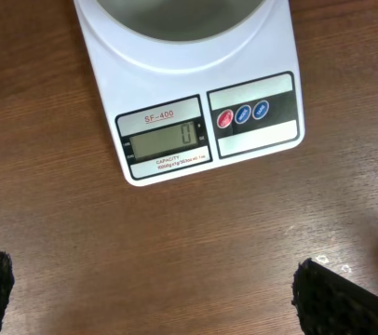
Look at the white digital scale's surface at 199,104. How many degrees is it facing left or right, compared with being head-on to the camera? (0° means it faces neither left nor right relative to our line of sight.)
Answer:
10 degrees right
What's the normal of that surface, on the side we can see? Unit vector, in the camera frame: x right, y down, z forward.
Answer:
(0.14, 0.28, -0.95)
